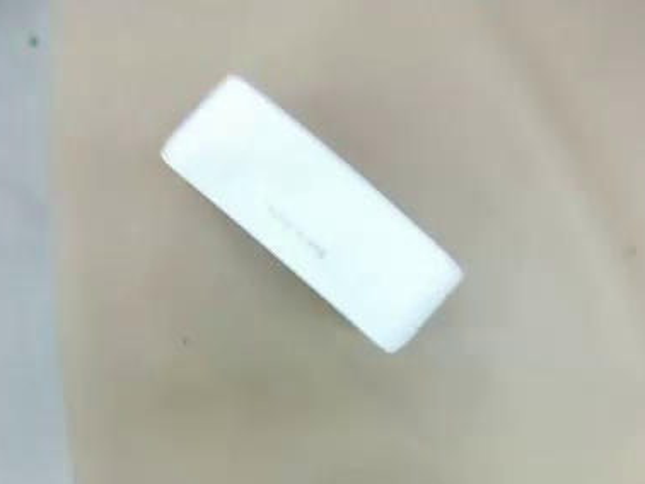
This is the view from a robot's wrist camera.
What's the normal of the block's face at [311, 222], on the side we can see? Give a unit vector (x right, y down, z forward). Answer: [-0.02, -0.02, -1.00]
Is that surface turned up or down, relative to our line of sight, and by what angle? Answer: 3 degrees up
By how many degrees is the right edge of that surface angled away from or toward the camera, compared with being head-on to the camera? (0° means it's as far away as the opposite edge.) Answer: 2 degrees toward
